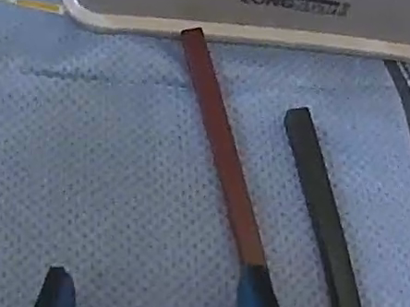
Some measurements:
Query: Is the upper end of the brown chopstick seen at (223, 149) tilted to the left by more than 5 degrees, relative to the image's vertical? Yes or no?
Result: Yes
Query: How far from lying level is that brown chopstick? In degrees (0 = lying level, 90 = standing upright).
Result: 1 degree
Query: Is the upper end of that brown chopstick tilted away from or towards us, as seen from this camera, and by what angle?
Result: Away by 27 degrees
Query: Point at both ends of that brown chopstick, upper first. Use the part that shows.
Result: (189, 30) and (256, 269)
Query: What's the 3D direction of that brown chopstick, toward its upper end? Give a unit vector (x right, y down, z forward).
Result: x=-0.23, y=-0.87, z=0.43
